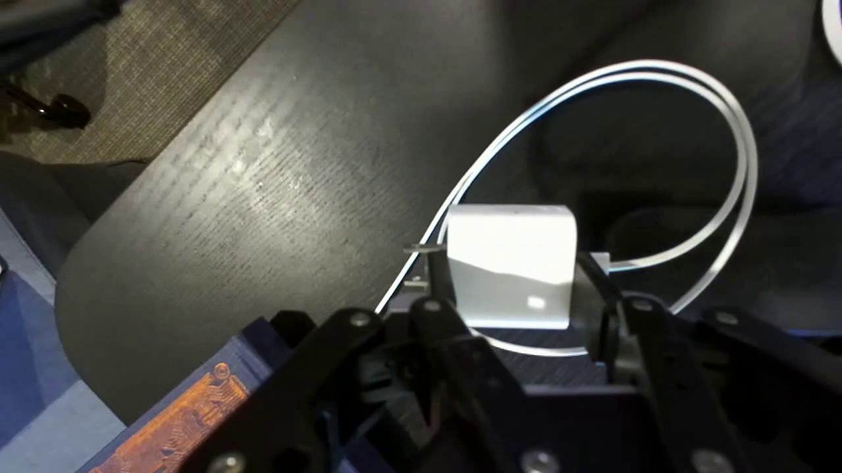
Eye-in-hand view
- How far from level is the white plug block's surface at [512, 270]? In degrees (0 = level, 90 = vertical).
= 3°
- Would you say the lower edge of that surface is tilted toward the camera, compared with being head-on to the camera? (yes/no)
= No
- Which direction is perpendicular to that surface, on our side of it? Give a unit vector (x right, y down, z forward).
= (-0.07, 0.14, -0.99)
